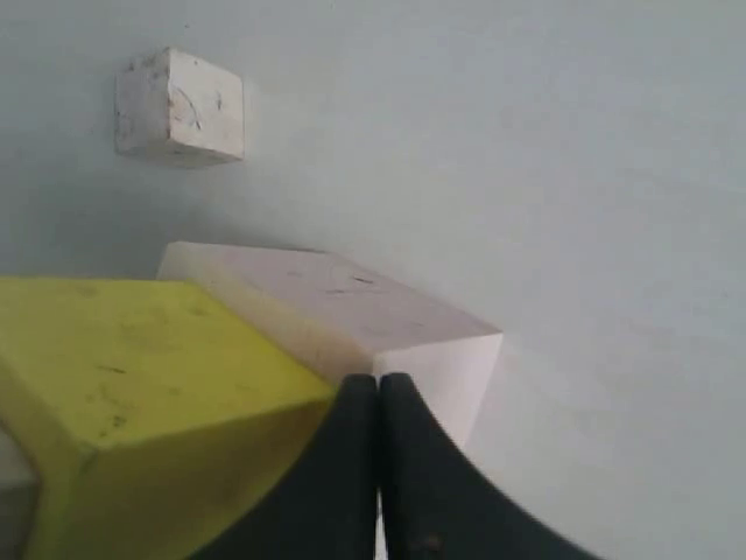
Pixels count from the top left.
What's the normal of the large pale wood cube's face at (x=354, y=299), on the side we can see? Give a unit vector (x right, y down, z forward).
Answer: [0.31, -0.93, -0.20]
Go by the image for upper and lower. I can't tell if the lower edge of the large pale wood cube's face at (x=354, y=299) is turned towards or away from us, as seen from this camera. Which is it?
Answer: Towards us
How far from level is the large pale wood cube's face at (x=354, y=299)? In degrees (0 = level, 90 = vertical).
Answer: 90°
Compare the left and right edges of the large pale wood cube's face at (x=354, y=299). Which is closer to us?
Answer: The left edge
